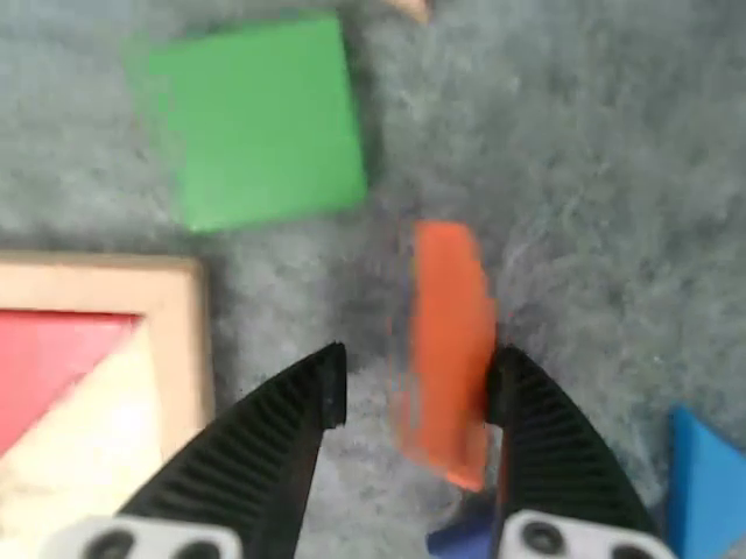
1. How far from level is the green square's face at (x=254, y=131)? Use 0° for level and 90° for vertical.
3°
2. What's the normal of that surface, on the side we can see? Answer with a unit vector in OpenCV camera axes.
x=-0.04, y=0.29, z=-0.96
